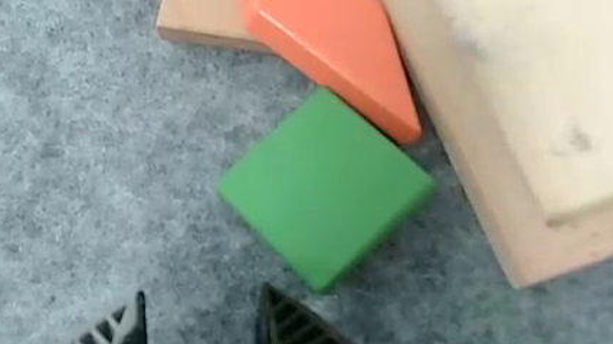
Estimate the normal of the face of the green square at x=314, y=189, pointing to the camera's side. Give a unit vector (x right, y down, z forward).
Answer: [0.06, -0.21, -0.97]
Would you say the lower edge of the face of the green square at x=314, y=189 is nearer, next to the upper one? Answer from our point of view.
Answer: yep
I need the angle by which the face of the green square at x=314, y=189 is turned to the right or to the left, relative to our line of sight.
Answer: to the right by 4°
